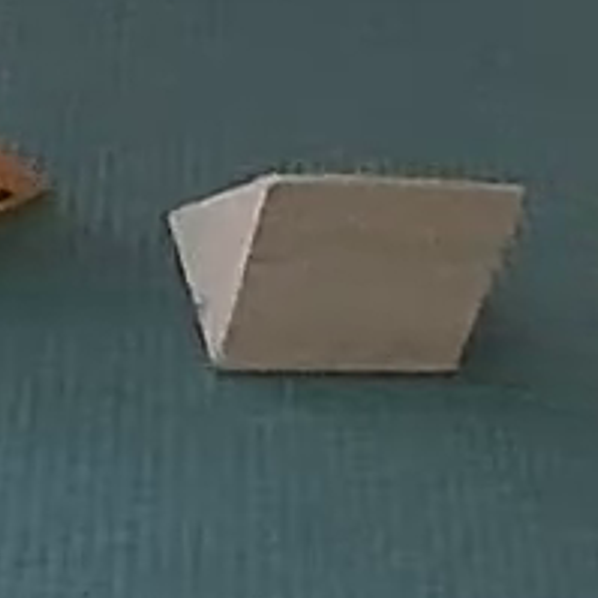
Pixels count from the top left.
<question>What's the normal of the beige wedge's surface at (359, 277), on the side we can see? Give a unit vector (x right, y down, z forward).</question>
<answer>x=0.22, y=0.64, z=-0.74</answer>
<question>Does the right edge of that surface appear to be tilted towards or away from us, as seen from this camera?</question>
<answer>away from us</answer>
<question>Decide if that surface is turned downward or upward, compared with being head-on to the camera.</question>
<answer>downward</answer>
